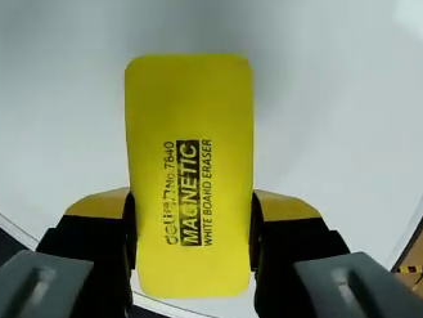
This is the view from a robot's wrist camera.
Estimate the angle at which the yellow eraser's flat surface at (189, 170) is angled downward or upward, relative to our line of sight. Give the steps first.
Normal (right, down, forward): x=0.10, y=0.13, z=-0.99
Result: 10 deg downward
